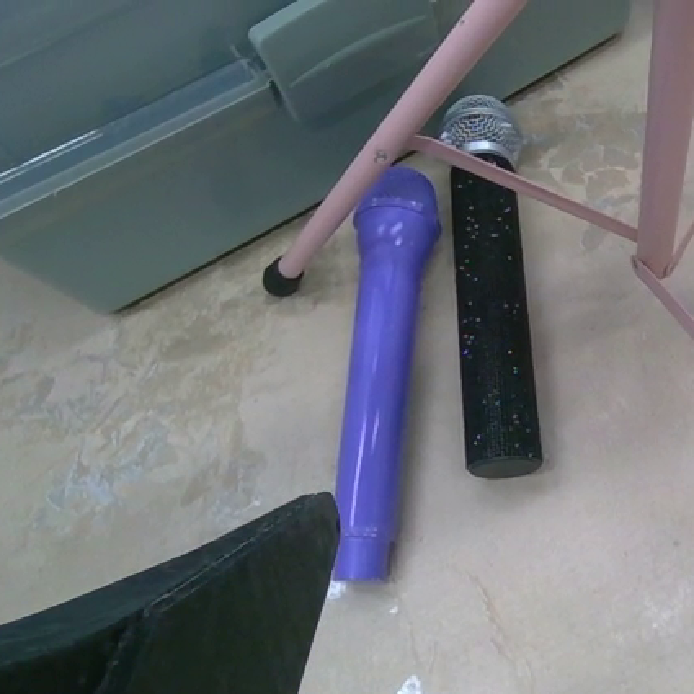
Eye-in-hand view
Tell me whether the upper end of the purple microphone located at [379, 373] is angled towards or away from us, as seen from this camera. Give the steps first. Ends: upper [404, 167]; lower [356, 581]
Axis, lower to upper (right, down, forward): (0.13, -0.92, 0.37)
Result: Away from us.
